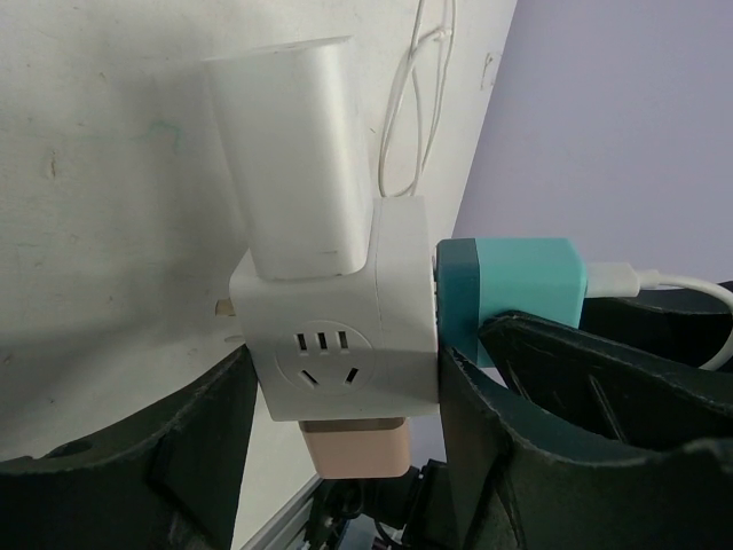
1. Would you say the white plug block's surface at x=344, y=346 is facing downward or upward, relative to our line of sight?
down
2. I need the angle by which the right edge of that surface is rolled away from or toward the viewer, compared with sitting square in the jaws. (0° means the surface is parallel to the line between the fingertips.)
away by 2 degrees
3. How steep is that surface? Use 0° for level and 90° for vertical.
64 degrees
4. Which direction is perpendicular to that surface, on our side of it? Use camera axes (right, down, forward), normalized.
x=0.03, y=0.51, z=-0.86
